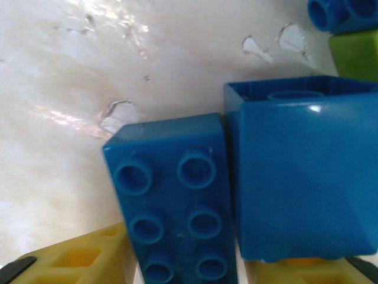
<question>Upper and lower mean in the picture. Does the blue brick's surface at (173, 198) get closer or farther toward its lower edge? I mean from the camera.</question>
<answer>farther</answer>
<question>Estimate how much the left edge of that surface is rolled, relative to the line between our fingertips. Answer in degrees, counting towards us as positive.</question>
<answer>-2</answer>
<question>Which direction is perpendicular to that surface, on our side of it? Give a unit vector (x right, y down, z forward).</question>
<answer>(-0.03, 0.38, -0.93)</answer>
